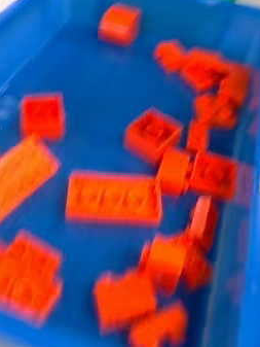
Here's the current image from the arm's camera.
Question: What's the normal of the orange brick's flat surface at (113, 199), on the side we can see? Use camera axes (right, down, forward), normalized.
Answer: [0.11, -0.52, -0.85]

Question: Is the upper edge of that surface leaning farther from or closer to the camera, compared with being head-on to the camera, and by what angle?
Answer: 28° farther from the camera.

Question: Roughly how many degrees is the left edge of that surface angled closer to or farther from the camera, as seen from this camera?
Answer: 5° closer to the camera.

